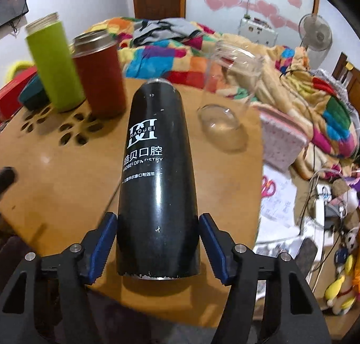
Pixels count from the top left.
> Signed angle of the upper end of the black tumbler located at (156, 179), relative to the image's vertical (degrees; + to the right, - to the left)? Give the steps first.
Ends: upper (155, 78); lower (158, 279)
Result: -1
